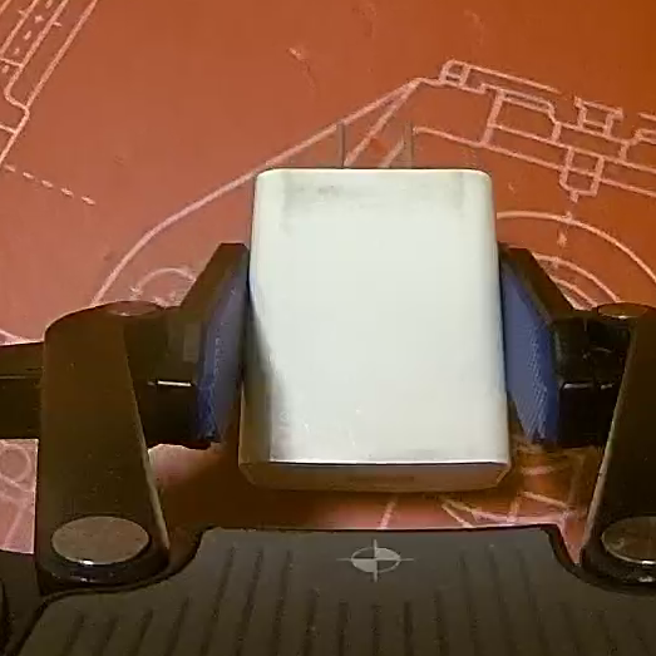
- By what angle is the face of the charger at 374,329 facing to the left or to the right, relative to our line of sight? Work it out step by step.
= Normal (right, down, forward): x=-0.06, y=-0.27, z=-0.96
Result: 1 degree left
